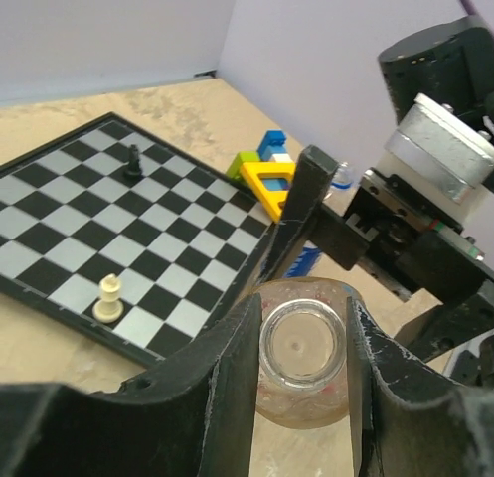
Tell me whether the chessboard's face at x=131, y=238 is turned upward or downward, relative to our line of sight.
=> up
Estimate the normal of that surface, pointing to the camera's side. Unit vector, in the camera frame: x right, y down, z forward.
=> (0.27, -0.64, -0.71)
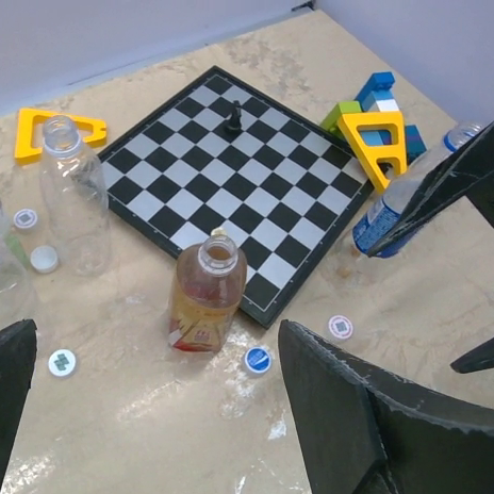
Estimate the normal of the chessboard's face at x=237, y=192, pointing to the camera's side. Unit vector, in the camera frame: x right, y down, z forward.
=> (0.21, -0.50, -0.84)
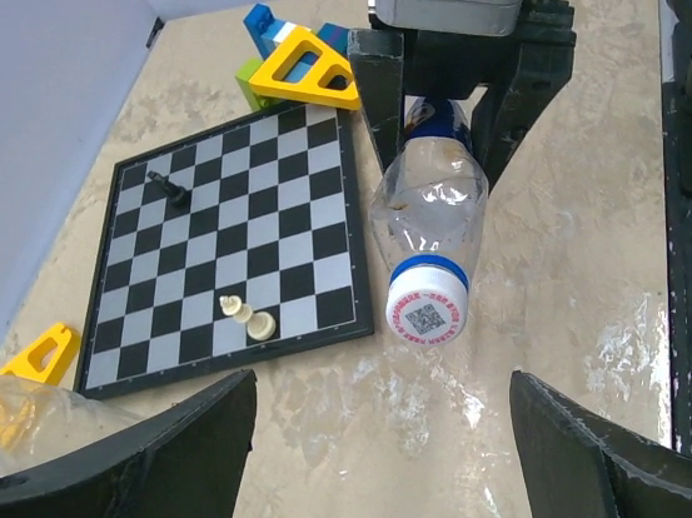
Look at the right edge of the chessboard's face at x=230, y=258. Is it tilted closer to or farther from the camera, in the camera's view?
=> closer
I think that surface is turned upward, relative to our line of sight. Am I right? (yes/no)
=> yes
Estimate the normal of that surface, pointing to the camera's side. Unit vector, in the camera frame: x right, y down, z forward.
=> (-0.38, -0.48, -0.79)
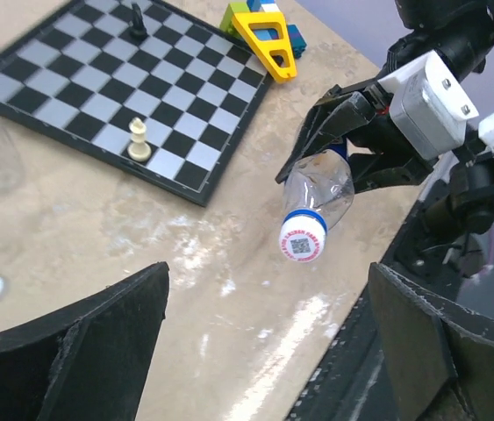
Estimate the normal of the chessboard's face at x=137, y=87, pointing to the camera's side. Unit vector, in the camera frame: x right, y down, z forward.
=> (0.22, -0.44, -0.87)
